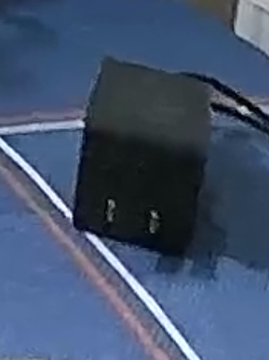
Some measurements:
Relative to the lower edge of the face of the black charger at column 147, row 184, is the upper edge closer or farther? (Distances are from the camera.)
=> Closer
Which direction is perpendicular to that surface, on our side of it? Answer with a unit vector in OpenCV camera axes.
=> (-0.04, 0.41, -0.91)
